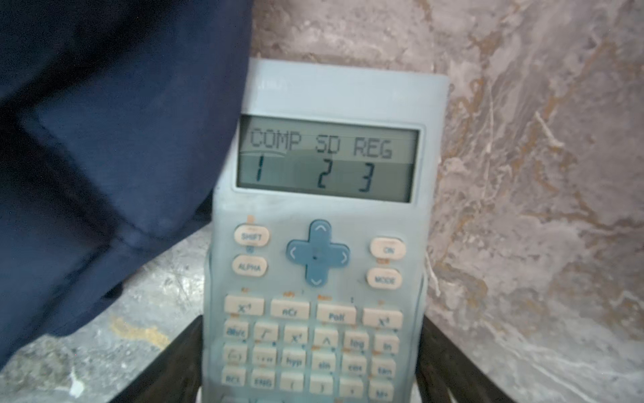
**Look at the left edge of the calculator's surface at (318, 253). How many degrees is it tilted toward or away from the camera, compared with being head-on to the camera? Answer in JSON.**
{"direction": "toward", "degrees": 2}

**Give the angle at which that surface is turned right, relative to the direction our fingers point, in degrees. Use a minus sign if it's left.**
-1

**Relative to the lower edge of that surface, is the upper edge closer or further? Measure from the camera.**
Closer.

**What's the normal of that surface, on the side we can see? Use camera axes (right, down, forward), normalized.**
[0.06, 0.08, -0.99]

